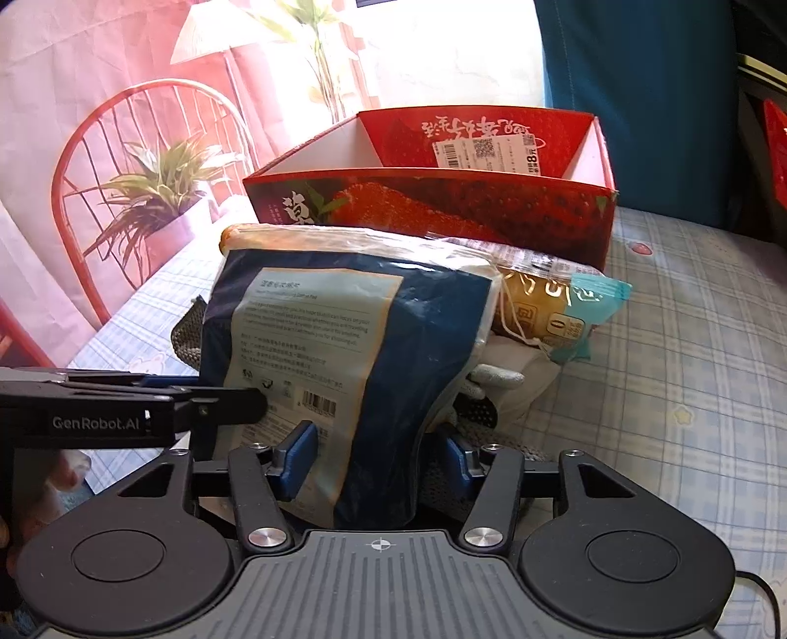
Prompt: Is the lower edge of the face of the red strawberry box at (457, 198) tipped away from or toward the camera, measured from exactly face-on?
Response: away

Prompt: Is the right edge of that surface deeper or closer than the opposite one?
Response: closer

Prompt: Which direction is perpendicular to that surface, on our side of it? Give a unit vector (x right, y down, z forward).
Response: (-0.43, 0.66, -0.61)

